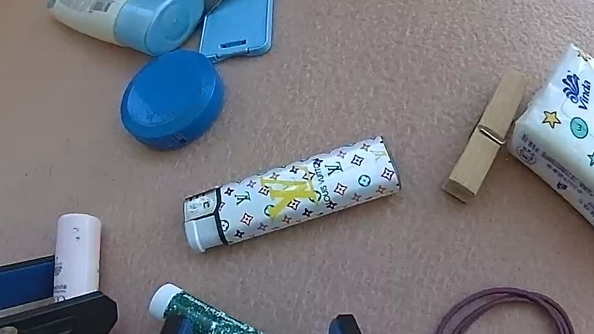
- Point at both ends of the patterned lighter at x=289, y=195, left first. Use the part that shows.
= x=183, y=229 and x=394, y=163
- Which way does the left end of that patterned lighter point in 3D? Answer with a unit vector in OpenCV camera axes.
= (-0.95, 0.31, 0.08)
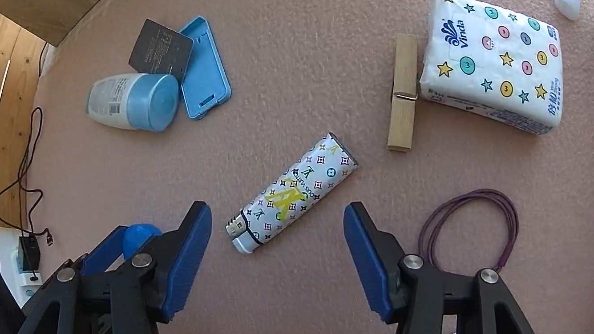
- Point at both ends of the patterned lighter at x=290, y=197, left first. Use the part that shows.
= x=232, y=244 and x=346, y=147
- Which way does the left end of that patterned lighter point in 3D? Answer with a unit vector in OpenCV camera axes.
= (-0.72, 0.65, 0.24)
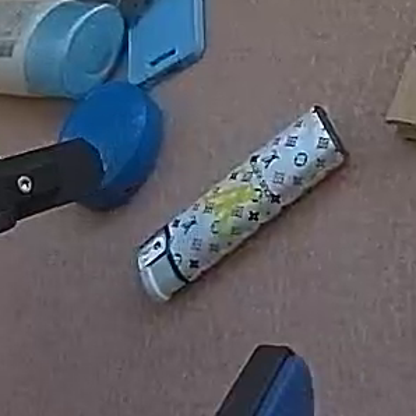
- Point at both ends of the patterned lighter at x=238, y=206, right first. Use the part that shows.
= x=335, y=127 and x=143, y=286
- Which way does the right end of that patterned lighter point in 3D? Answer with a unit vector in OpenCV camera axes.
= (0.73, -0.60, -0.32)
